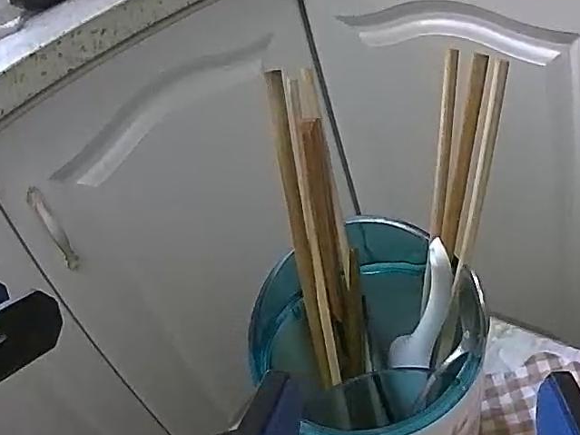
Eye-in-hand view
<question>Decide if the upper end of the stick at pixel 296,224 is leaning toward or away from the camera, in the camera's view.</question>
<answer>Toward</answer>
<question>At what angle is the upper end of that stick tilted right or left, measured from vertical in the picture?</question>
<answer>Left by 10°</answer>
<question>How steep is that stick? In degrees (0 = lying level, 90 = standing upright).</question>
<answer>67°</answer>
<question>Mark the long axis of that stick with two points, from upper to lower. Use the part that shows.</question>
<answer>273,69 and 325,379</answer>
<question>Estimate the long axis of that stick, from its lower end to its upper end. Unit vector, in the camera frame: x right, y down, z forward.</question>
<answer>(-0.17, -0.96, -0.21)</answer>
